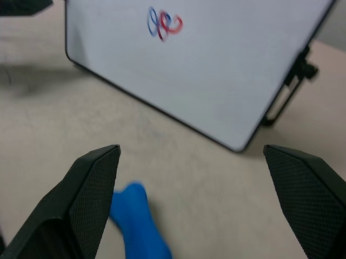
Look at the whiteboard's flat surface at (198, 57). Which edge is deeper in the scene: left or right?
the left edge
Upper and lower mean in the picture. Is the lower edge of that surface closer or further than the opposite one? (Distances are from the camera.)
further
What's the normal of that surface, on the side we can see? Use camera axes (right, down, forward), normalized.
(-0.50, 0.41, -0.77)
